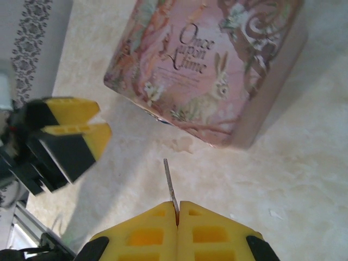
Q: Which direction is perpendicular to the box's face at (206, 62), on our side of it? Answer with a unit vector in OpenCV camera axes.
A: x=-0.59, y=-0.16, z=-0.79
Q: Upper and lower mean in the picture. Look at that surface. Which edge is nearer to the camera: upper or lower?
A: the lower edge
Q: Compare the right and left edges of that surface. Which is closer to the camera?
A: the right edge
